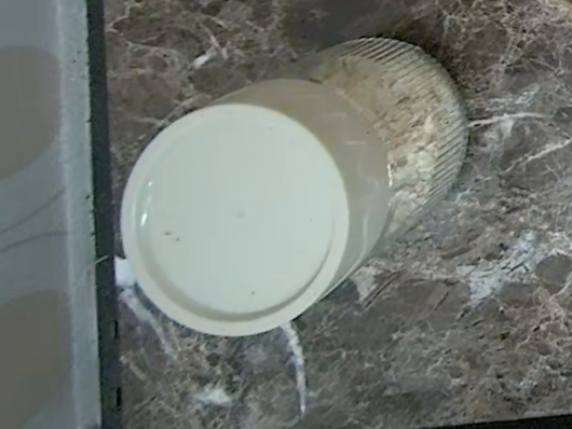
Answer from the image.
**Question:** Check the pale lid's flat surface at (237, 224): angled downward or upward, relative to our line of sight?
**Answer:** downward

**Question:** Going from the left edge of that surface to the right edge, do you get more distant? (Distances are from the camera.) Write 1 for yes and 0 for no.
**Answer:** 0

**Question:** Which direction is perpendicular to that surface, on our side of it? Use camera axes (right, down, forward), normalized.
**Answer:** x=-0.60, y=0.41, z=-0.69

